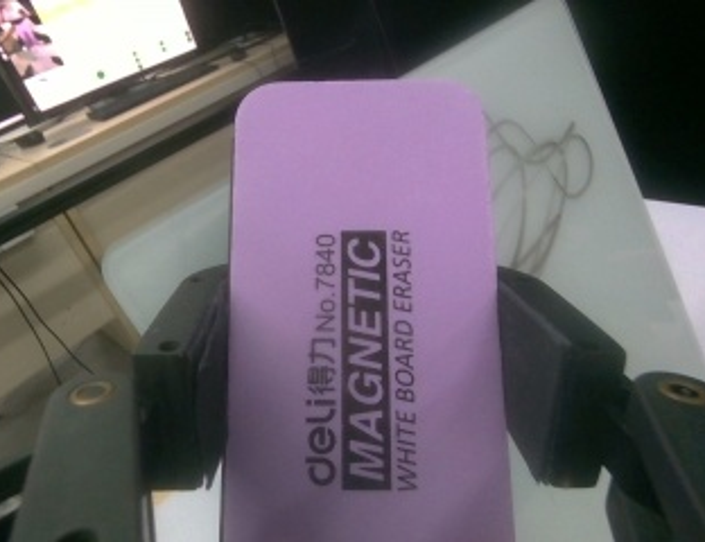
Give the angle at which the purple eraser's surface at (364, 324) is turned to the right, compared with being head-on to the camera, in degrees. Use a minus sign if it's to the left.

6

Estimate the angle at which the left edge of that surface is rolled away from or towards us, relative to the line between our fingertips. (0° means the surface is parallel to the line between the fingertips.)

0°.

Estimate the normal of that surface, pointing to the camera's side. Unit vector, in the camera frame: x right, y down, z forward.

(0.08, -0.14, -0.99)

